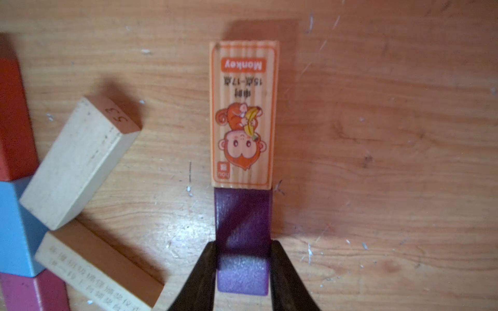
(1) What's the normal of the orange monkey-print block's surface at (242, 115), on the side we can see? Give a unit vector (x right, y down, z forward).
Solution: (-0.07, 0.23, -0.97)
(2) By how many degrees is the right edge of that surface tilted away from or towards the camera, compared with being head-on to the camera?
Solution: 6° towards
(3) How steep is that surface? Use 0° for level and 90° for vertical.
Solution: 1°
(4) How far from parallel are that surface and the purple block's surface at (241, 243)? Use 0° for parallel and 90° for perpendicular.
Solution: 2°
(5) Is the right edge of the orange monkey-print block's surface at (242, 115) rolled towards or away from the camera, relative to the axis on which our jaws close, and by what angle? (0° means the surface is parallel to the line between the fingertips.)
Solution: 5° towards
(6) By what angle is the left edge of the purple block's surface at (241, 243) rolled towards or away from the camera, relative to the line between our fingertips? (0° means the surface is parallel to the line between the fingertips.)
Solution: 4° away
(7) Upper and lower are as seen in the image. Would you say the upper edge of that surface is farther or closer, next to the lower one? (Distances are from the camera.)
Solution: closer
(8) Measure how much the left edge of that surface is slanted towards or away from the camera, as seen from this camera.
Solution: 6° away
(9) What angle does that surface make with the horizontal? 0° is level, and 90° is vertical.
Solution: 2°
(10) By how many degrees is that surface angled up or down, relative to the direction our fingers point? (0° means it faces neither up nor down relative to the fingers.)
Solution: 15° up
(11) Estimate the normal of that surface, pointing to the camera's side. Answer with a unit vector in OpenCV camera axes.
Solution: (-0.04, 0.21, -0.98)
